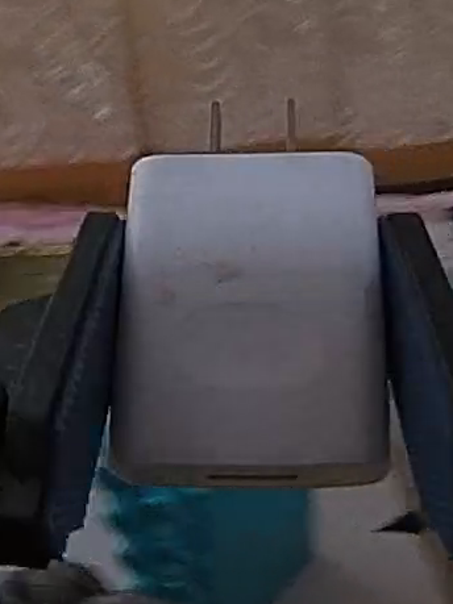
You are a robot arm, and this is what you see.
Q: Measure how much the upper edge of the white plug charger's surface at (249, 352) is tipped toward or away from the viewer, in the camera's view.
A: away from the viewer by 7°
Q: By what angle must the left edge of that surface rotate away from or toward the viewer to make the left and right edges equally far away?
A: turn it toward the viewer by 1°
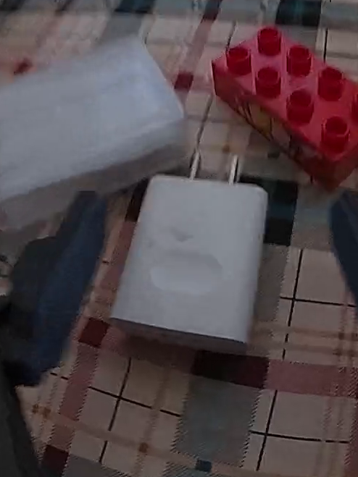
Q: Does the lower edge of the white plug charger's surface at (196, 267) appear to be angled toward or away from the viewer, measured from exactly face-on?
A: toward the viewer
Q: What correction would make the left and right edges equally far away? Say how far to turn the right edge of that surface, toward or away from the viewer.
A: turn it away from the viewer by 7°
